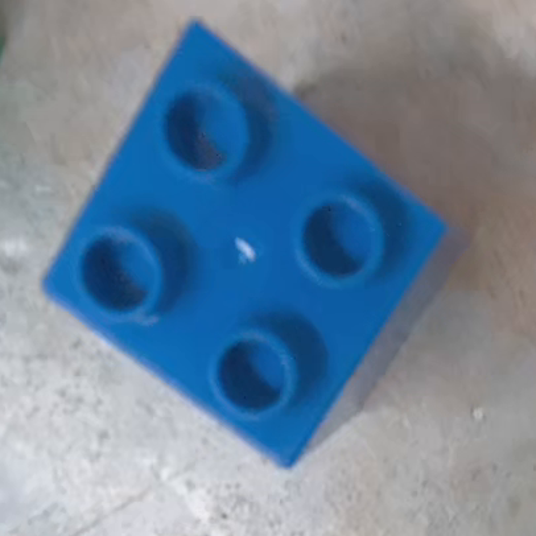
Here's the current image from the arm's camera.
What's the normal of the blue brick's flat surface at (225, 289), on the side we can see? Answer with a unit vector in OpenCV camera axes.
x=-0.27, y=0.04, z=-0.96
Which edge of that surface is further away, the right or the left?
The left edge.
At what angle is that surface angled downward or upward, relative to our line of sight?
Downward by 4°.
